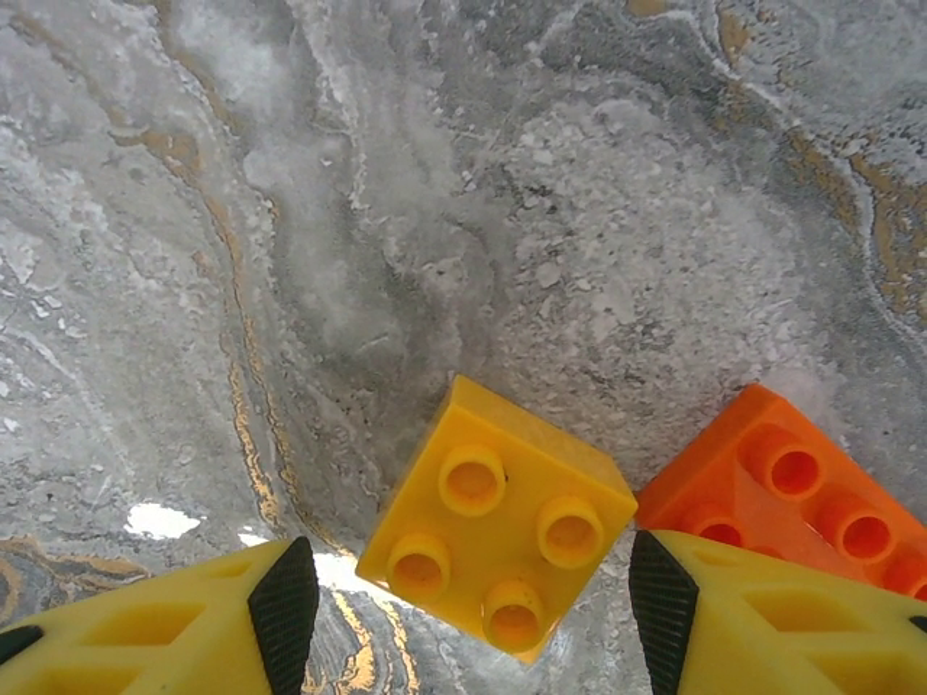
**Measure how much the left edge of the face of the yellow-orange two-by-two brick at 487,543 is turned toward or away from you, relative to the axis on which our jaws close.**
away from me by 1°

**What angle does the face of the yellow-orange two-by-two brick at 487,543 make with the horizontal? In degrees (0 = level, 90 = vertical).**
2°

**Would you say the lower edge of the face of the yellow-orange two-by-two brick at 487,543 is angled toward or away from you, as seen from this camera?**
away from me

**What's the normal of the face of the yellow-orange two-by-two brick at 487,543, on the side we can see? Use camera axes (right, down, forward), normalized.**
[-0.02, 0.17, -0.99]

